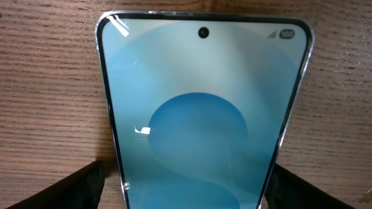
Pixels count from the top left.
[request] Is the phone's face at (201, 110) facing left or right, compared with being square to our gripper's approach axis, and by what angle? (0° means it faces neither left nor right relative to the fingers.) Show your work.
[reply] Normal (right, down, forward): [0.00, 0.43, -0.91]
Fingers: [0.01, -0.44, 0.90]
Result: 0 degrees.
